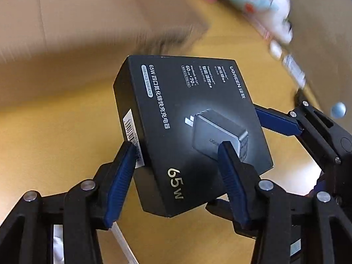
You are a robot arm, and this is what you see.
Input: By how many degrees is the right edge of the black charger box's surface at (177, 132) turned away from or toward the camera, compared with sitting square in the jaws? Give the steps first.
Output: Normal (right, down, forward): [0.39, -0.25, -0.88]
Line between the fingertips: [1.00, 0.00, 0.01]
Result: Away by 22°
